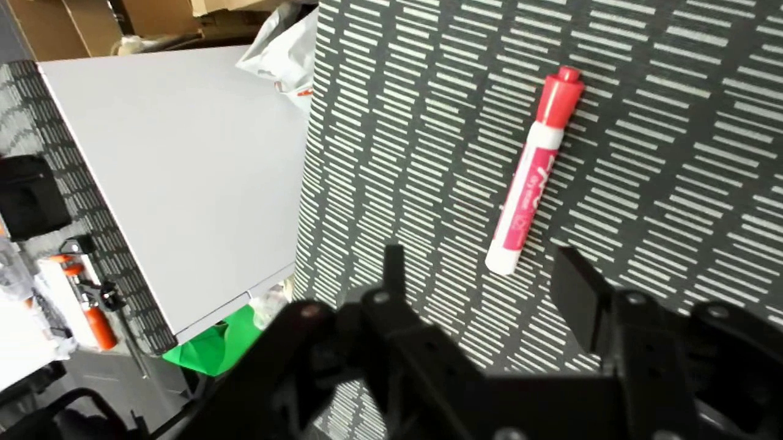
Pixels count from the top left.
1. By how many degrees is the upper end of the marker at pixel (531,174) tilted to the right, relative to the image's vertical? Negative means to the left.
20
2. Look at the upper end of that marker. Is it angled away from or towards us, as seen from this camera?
Towards.
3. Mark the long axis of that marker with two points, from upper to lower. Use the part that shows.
(570,67) and (495,273)
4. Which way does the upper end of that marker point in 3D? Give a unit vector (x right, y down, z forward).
[0.16, -0.84, -0.52]
